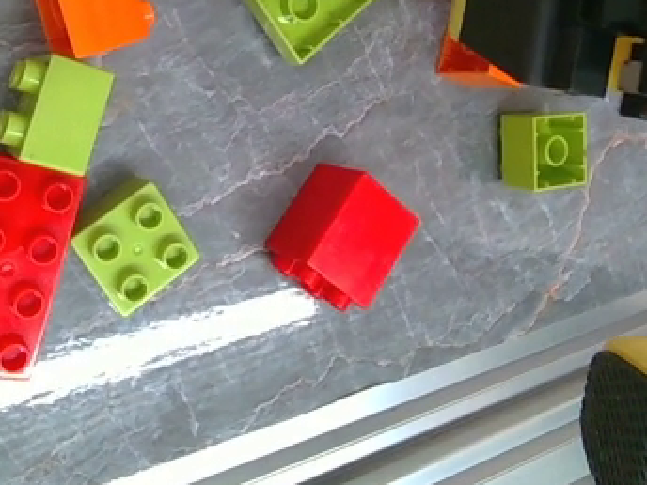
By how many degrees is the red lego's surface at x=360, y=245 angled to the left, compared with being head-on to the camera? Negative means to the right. -34
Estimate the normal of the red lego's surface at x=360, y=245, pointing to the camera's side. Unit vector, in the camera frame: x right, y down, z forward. x=0.52, y=0.18, z=-0.84
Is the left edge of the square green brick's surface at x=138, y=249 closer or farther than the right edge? Closer.
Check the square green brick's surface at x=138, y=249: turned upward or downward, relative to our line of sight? Downward.
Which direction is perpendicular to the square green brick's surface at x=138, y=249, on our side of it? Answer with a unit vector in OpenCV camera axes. x=0.51, y=0.16, z=-0.84
